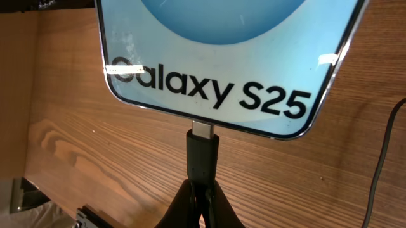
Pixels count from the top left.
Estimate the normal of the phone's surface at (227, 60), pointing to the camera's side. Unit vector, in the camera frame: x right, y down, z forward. [-0.27, 0.38, -0.89]
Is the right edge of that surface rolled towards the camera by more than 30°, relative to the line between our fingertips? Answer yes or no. no
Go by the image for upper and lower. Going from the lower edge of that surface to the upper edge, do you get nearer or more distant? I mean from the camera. nearer
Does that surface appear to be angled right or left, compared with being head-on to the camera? left
